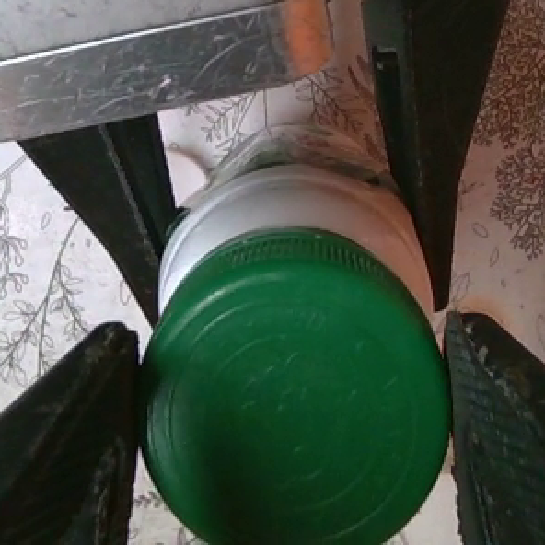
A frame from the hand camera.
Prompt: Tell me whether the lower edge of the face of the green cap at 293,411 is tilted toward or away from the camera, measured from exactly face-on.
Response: Away from the camera

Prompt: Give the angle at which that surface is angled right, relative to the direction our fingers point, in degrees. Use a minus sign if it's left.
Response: 0

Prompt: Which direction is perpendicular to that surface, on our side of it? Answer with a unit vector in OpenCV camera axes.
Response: (-0.02, 0.26, -0.96)

